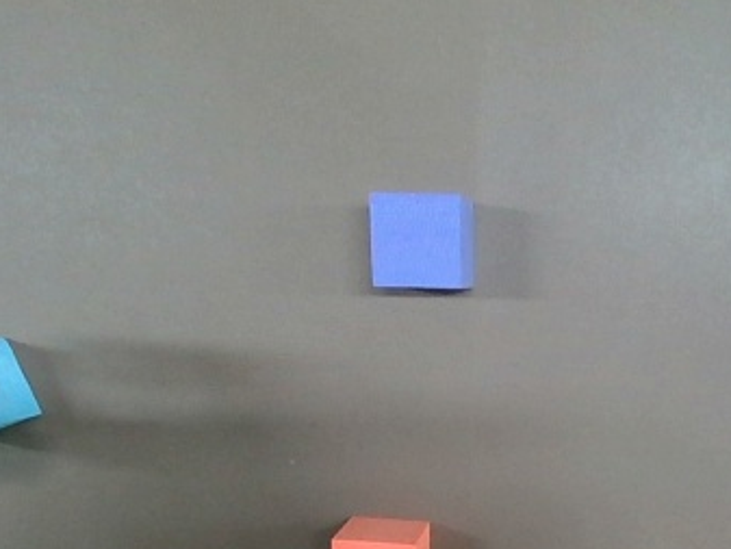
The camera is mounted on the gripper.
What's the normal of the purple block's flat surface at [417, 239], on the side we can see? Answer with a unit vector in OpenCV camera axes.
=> (-0.26, 0.03, -0.96)
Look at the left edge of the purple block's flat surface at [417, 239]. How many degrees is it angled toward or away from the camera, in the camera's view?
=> 12° away from the camera
